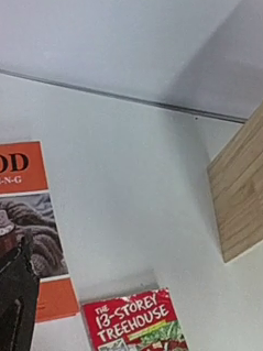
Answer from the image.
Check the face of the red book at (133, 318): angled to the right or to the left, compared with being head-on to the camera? to the right
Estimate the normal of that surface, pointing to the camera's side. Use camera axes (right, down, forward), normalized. (0.26, -0.45, -0.85)
